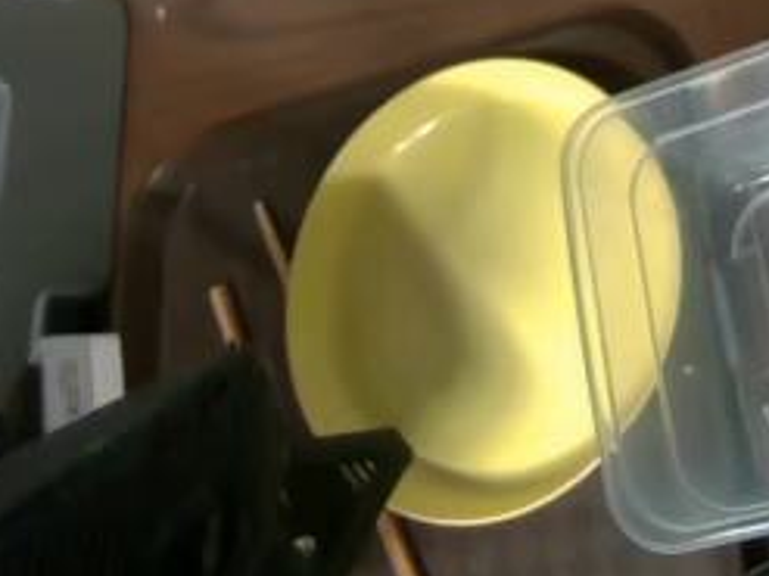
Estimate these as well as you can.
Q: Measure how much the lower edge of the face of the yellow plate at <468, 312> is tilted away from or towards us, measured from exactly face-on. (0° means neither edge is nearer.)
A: towards us by 5 degrees
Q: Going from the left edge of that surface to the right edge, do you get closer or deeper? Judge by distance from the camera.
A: closer
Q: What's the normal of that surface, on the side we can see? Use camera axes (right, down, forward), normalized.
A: x=-0.63, y=-0.09, z=-0.77
